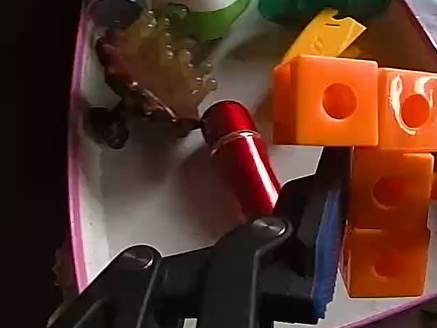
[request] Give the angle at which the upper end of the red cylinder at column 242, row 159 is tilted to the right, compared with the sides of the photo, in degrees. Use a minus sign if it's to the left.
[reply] -24
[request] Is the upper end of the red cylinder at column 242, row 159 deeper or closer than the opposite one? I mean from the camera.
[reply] Deeper.
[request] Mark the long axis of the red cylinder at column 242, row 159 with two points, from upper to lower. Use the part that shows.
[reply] column 218, row 101 and column 268, row 216
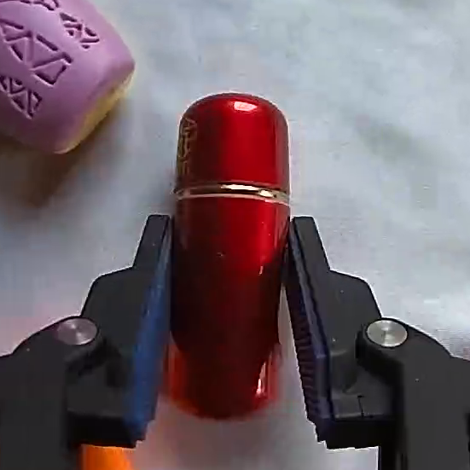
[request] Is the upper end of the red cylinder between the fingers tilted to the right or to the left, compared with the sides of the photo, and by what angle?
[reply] To the right by 4°.
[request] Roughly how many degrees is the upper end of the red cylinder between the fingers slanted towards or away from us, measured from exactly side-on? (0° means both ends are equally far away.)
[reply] Towards us by 3°.
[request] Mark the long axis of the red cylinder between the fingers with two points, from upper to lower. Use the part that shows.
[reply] column 241, row 93 and column 217, row 419
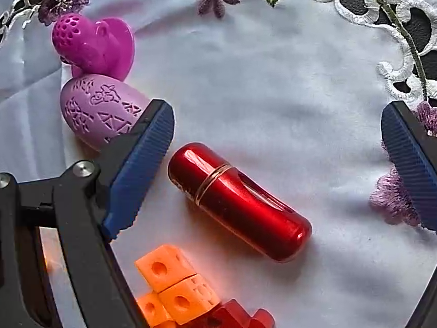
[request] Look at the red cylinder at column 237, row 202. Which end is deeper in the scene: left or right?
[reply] The left end.
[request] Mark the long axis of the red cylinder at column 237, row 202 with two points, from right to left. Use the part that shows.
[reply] column 301, row 248 and column 176, row 151
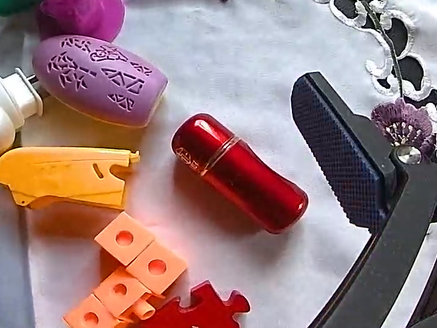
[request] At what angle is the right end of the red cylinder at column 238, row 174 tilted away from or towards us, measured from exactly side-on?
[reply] 0°.
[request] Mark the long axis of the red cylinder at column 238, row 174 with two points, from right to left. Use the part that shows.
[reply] column 296, row 221 and column 182, row 124
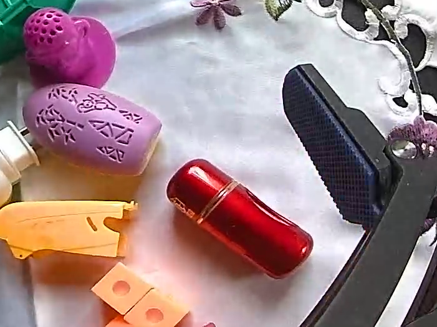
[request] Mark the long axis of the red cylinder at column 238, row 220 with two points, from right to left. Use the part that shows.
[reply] column 300, row 266 and column 177, row 170
